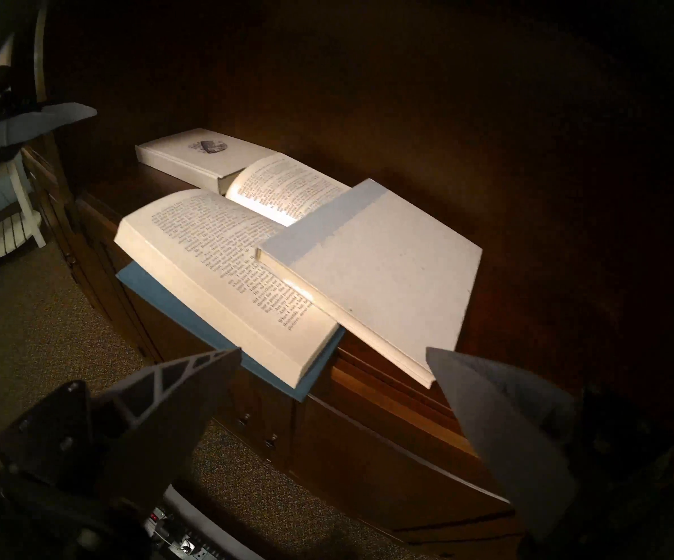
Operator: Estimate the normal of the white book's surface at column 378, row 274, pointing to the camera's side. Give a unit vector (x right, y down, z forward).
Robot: x=0.30, y=-0.63, z=-0.72
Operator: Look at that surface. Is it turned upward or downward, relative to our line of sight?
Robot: up
